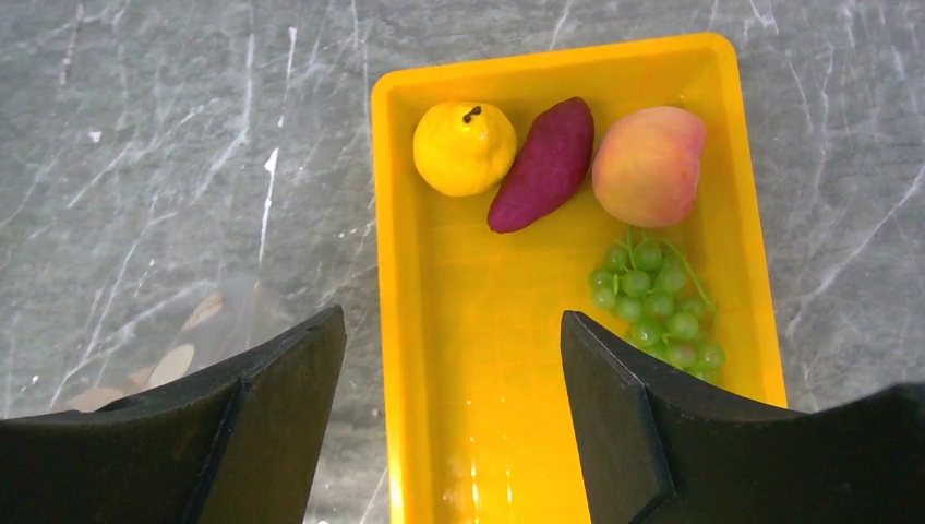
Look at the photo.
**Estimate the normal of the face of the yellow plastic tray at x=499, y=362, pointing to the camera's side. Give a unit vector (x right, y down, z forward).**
x=-0.12, y=-0.10, z=-0.99

